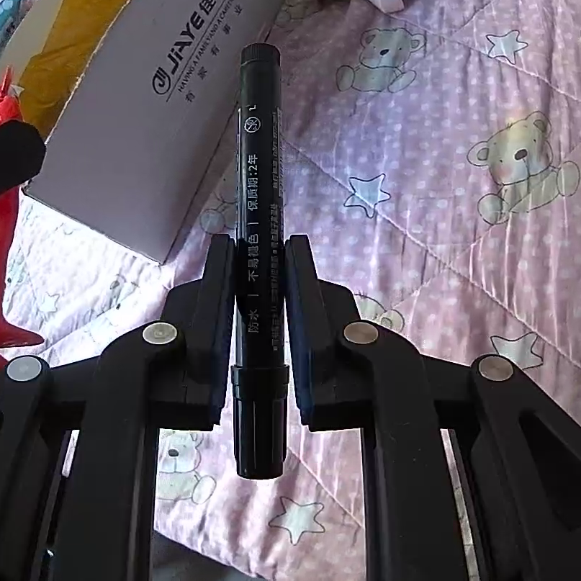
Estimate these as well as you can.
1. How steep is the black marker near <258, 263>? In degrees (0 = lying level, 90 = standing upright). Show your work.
Ends: upper <257, 43>; lower <258, 479>
Axis, lower to upper (right, down, forward): (-0.02, -1.00, 0.06)
Up: (-0.43, -0.23, -0.87)
Result: 10°.
